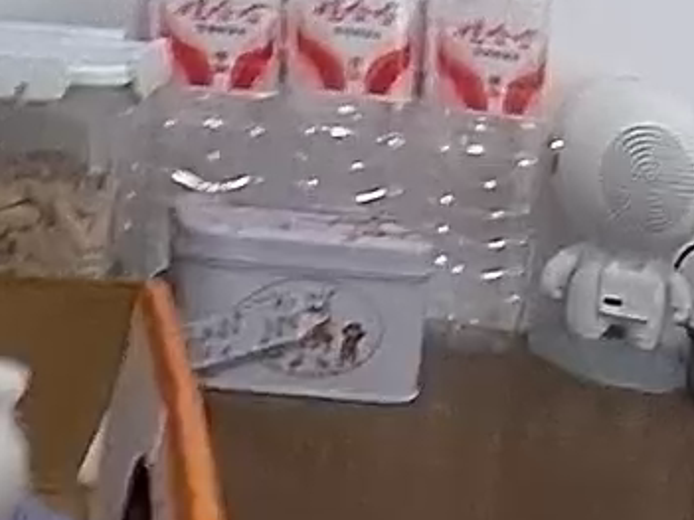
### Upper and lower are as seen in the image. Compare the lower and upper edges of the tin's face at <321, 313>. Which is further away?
lower

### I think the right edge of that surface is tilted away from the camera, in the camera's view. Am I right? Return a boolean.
true

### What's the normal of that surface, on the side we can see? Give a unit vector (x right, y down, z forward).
(0.28, 0.19, -0.94)

